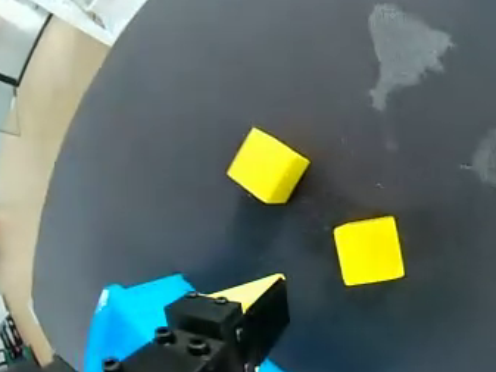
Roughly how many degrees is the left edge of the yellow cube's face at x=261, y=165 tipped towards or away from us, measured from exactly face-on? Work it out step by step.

Normal (right, down, forward): [-0.37, -0.10, -0.92]
Result: away by 19 deg

